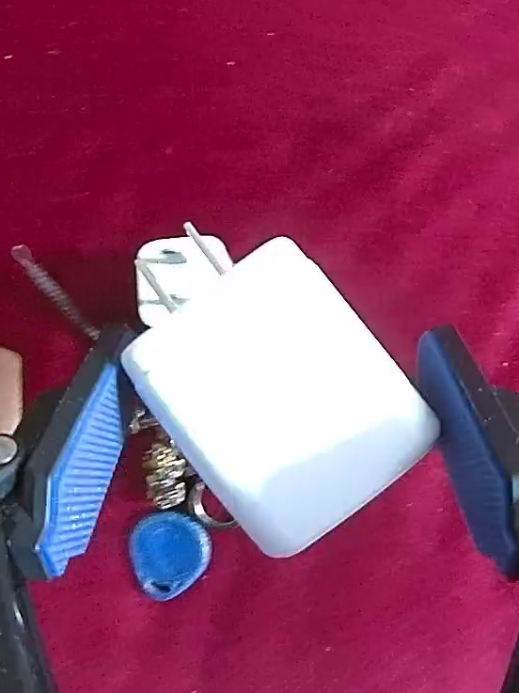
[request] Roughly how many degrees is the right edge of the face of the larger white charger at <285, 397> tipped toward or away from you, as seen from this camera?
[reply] 2 degrees away.
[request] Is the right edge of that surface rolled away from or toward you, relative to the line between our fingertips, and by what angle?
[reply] 2 degrees away.
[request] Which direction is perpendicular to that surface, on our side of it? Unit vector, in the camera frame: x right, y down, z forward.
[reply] (0.00, -0.10, -0.99)
